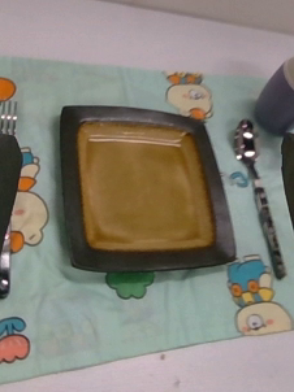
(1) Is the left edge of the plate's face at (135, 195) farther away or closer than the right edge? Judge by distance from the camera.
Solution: Closer.
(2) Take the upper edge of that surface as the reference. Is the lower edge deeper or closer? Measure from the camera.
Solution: Closer.
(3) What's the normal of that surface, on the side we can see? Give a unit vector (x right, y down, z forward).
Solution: (0.36, -0.41, -0.84)
